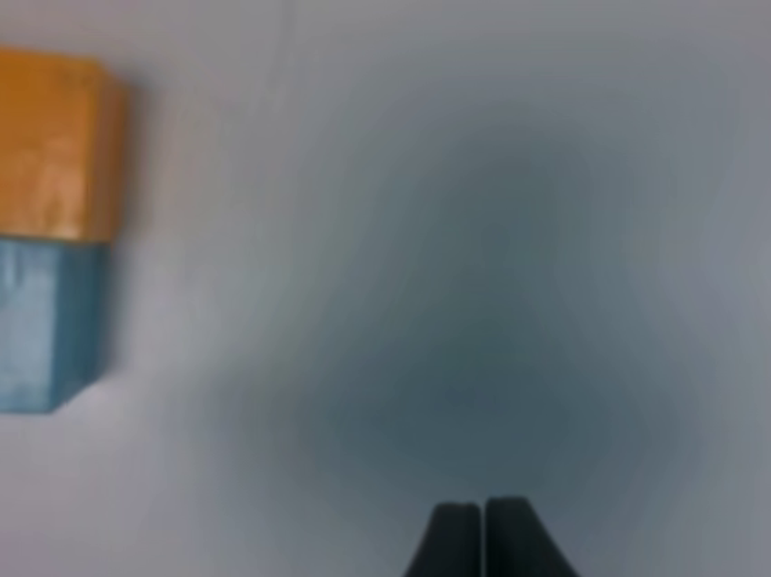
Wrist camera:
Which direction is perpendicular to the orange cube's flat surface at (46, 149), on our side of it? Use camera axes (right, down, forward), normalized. (0.16, 0.01, -0.99)
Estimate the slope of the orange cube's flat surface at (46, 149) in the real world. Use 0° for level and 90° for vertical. 4 deg
